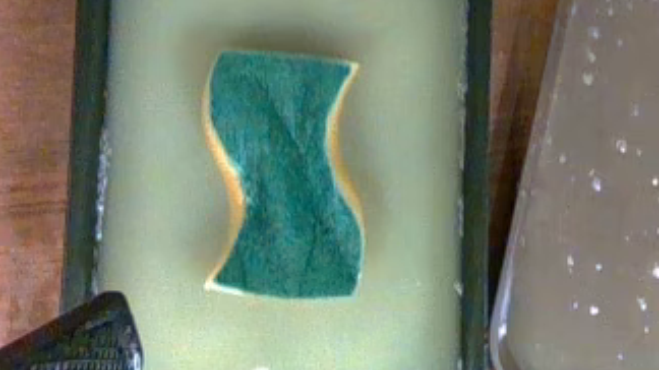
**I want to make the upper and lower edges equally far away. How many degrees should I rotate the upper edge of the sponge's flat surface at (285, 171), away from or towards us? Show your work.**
Normal (right, down, forward): (0.06, 0.13, -0.99)
Result: Turn it 7° away from us

